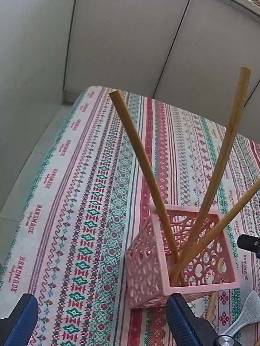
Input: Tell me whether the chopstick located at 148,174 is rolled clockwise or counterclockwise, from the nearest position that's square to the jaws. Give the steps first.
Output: Ends: lower 177,262; upper 113,90
Axis, upper to lower (right, down, forward): x=0.35, y=0.85, z=0.39
Fingers: x=-0.13, y=0.03, z=0.99
Result: Counterclockwise
